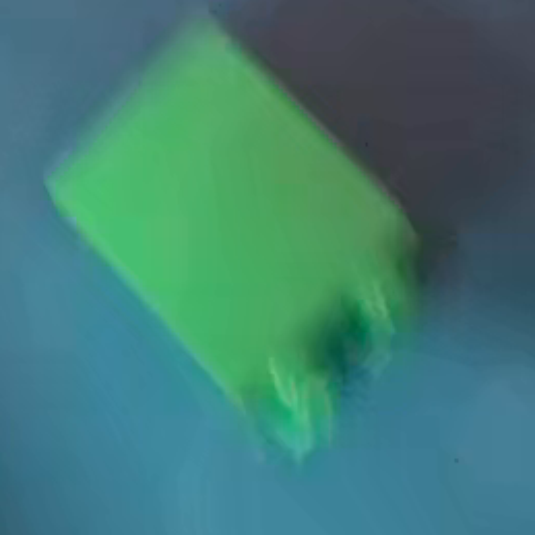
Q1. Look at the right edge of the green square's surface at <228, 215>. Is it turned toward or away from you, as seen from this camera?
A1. Toward.

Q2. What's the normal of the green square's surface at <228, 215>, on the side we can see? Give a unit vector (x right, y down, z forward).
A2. x=-0.12, y=-0.16, z=-0.98

